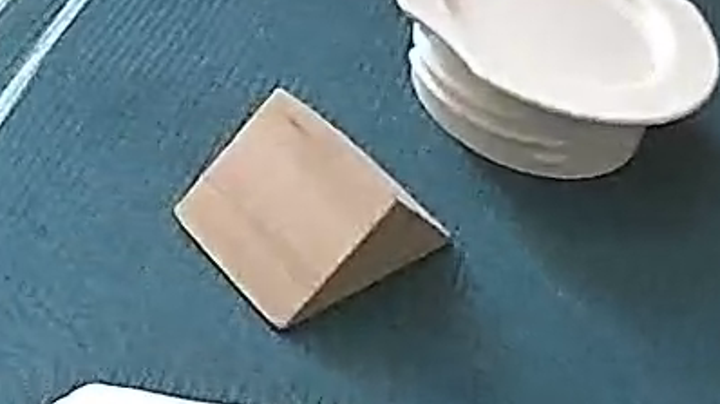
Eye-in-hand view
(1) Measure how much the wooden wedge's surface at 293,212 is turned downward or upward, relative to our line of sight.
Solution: up by 14 deg
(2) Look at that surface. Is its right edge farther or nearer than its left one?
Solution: nearer
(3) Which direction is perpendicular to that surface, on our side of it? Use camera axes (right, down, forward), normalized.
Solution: (-0.38, -0.23, -0.90)
